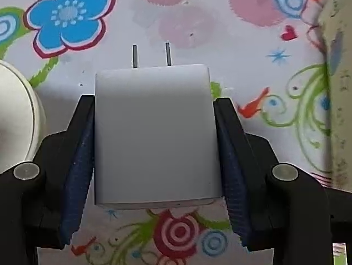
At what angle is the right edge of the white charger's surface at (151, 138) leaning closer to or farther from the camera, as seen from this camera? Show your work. Normal (right, down, forward): (-0.01, -0.26, -0.96)
Result: Closer by 4°.
